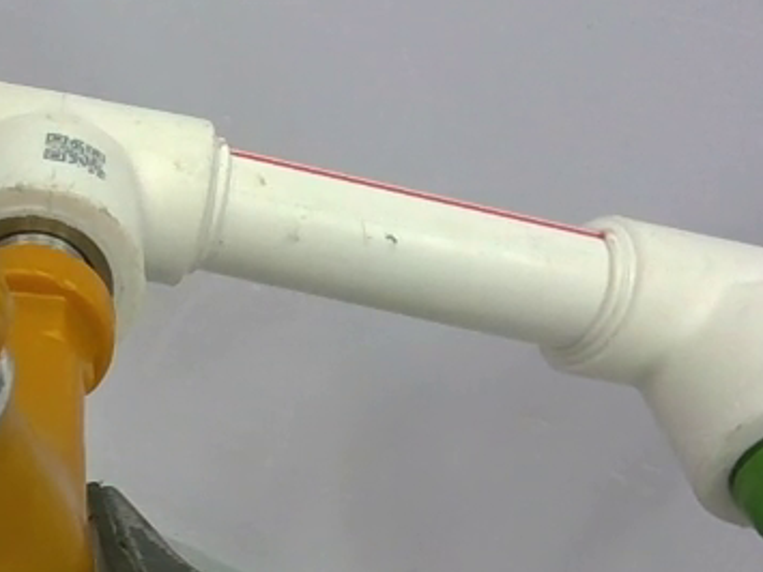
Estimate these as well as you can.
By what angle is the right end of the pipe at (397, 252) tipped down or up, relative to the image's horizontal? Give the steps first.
Ends: right (602, 301); left (215, 209)
Result: 13° down.
